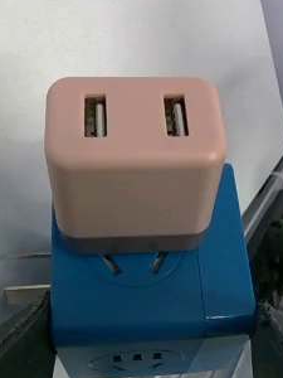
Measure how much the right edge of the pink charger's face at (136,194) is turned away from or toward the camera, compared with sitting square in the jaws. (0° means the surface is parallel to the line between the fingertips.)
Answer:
away from the camera by 7 degrees
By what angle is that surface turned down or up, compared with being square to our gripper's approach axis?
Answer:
down by 10 degrees
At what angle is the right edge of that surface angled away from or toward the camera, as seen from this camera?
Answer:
away from the camera by 6 degrees
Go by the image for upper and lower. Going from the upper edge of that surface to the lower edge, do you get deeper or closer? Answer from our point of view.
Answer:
deeper
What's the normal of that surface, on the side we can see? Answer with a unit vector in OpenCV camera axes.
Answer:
(0.07, 0.80, -0.60)
